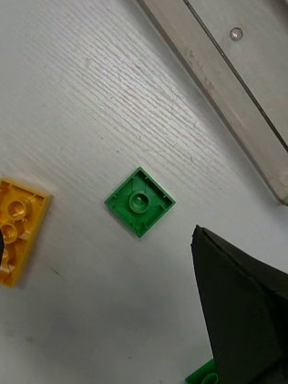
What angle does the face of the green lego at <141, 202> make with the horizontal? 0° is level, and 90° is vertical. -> 3°
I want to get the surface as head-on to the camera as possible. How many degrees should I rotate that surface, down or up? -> turn it up by 8°
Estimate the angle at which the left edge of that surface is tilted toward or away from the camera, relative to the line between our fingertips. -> away from the camera by 3°
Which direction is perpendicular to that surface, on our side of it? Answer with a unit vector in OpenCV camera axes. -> [0.04, 0.11, -0.99]
